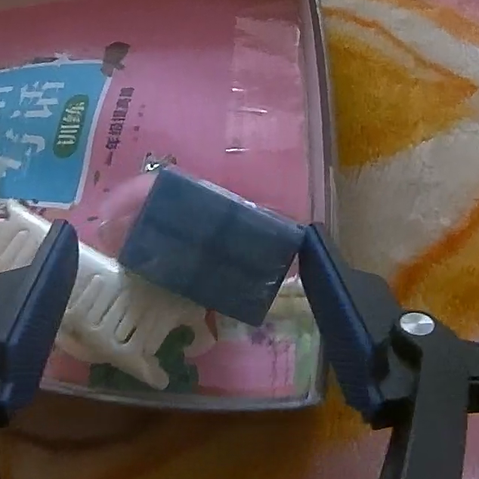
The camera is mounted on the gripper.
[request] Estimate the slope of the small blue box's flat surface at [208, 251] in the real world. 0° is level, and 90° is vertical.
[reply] 30°.
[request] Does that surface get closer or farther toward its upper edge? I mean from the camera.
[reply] Closer.
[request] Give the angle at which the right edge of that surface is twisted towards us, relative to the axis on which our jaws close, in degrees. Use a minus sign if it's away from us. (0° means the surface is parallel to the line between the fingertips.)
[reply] 13
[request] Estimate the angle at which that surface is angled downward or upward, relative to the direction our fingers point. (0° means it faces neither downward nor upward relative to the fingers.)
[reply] Up by 22°.
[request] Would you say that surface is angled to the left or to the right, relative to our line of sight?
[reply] Left.
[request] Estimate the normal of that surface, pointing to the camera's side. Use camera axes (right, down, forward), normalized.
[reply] (-0.11, 0.13, -0.99)
